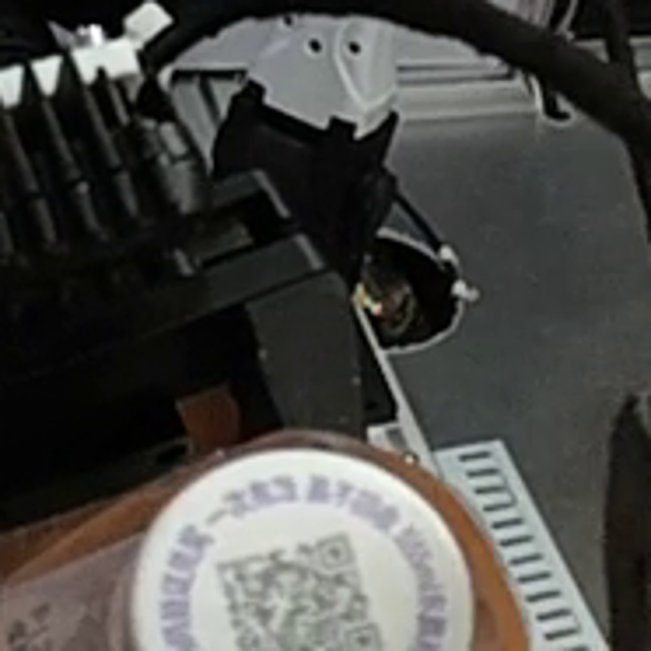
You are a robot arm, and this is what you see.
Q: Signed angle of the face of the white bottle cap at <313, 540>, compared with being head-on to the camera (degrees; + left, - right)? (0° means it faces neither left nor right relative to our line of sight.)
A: -6
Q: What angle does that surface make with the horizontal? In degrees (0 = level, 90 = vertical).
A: 24°
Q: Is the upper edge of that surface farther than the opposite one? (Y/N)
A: Y
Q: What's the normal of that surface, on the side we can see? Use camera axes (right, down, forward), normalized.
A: [0.12, -0.32, -0.94]
